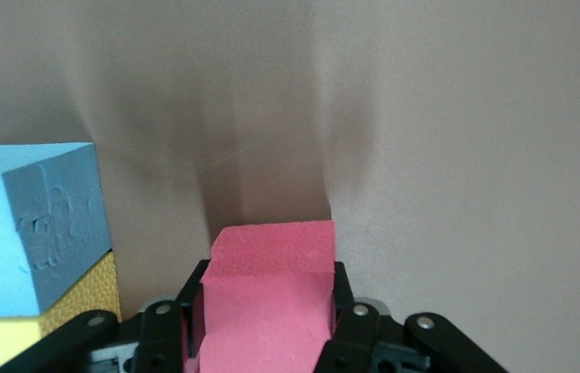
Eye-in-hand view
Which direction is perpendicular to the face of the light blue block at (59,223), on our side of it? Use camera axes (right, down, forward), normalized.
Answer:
(1.00, -0.04, -0.07)
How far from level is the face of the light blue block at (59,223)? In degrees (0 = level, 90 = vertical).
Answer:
88 degrees.
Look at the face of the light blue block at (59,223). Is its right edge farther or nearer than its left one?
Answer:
Farther.
